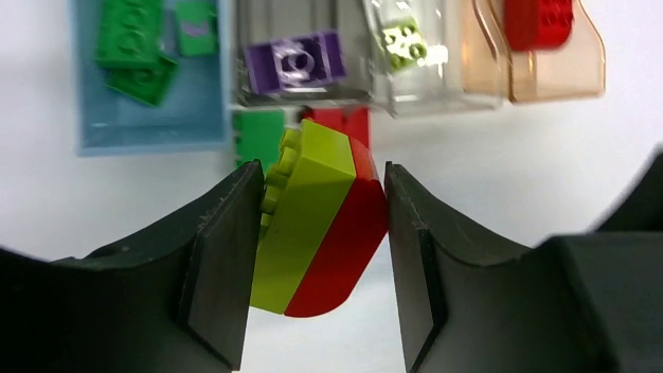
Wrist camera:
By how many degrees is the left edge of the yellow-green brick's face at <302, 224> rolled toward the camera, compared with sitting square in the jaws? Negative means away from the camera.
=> 4
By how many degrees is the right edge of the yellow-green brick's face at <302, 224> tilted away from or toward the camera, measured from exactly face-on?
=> 0°.
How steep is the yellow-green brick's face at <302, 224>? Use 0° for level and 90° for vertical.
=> 19°.
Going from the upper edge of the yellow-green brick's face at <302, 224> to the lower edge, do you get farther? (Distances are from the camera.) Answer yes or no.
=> Yes.
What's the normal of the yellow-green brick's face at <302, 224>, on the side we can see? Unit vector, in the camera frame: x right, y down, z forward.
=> x=0.05, y=0.51, z=-0.86
